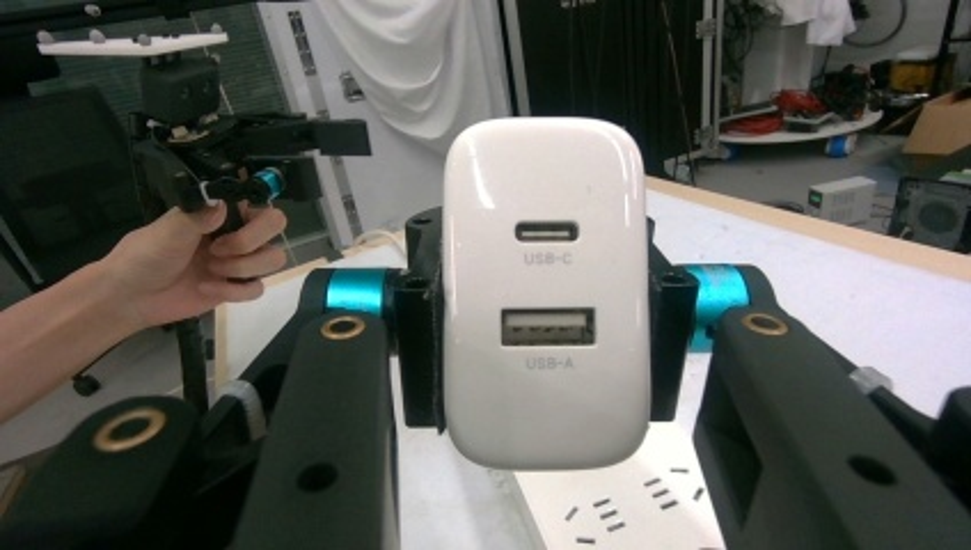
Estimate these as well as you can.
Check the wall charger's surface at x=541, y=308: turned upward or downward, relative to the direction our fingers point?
up
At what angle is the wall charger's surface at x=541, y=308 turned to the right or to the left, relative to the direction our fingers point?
2° left
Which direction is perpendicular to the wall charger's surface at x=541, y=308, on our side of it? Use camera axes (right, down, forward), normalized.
x=-0.03, y=-0.01, z=-1.00
